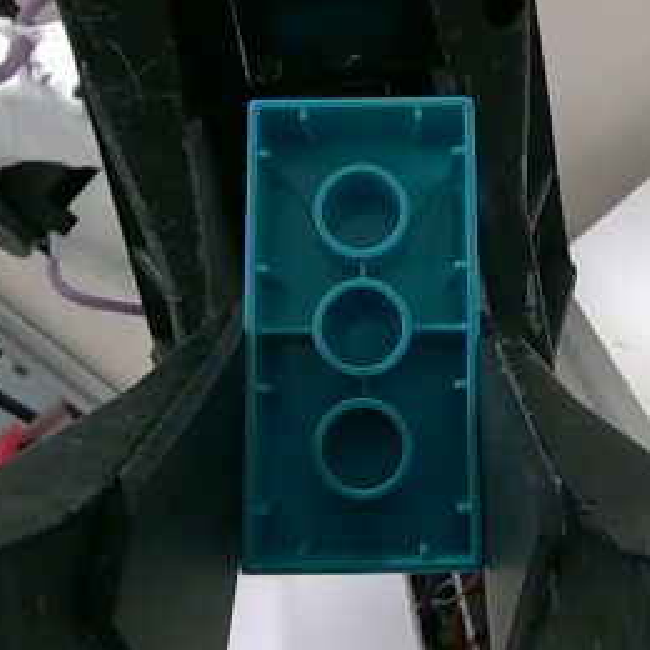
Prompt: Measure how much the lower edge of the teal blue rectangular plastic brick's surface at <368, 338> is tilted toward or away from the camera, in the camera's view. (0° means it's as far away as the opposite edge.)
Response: 7 degrees toward

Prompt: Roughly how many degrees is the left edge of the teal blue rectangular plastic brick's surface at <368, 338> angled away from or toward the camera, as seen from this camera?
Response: 0 degrees

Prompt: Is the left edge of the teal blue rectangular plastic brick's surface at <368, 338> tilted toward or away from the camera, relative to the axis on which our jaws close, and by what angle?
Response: 3 degrees toward

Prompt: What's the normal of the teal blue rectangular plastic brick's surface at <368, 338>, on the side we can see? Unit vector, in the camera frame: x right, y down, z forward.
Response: [-0.04, -0.14, -0.99]

